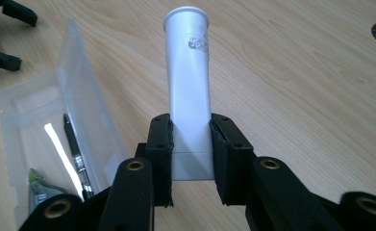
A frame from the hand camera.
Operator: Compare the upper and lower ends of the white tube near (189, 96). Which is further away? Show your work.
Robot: Ends: upper (183, 6); lower (195, 180)
Axis, lower to upper (right, down, forward): x=-0.06, y=-0.98, z=0.18
Result: The upper end
